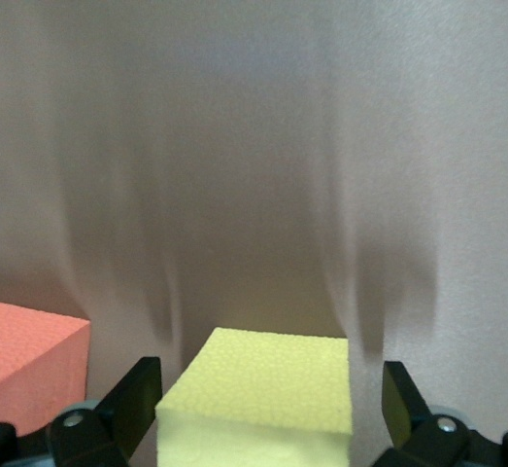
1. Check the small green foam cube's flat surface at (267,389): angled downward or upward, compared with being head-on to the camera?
Upward.
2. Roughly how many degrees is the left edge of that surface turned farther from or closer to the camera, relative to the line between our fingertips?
6° closer to the camera.
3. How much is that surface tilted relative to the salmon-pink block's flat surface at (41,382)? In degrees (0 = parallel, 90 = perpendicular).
86°.
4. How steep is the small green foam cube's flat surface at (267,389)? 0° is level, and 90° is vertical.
90°.
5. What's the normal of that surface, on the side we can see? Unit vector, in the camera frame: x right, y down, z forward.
[0.07, -0.98, -0.17]
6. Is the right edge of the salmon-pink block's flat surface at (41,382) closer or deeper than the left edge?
Deeper.
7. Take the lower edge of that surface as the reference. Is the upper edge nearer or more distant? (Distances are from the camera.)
Nearer.
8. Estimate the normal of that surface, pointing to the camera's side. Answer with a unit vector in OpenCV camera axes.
[0.97, 0.16, -0.16]
